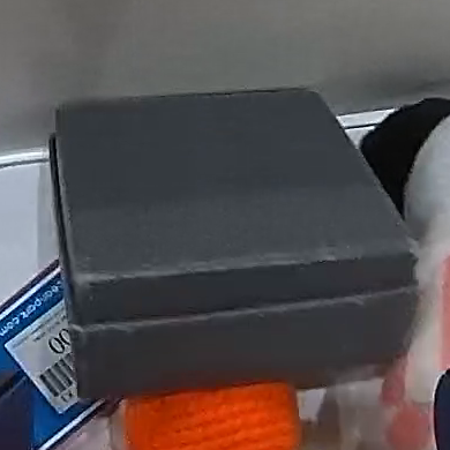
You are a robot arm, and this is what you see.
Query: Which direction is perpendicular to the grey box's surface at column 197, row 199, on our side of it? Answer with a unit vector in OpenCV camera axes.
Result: [0.01, -0.78, -0.63]
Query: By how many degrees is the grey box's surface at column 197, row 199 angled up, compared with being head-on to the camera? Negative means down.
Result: 53
